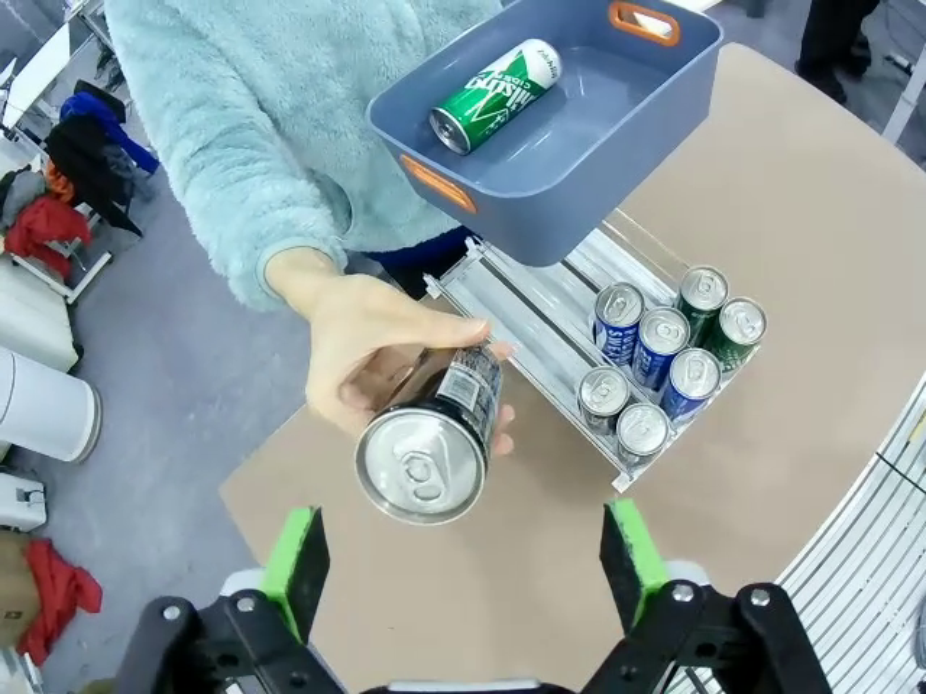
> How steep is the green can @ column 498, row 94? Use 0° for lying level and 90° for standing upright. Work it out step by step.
Ends: right column 554, row 48; left column 443, row 142
Axis, left to right (right, down, forward): x=0.69, y=-0.72, z=0.08
Up: x=-0.24, y=-0.33, z=-0.91
Result: 0°
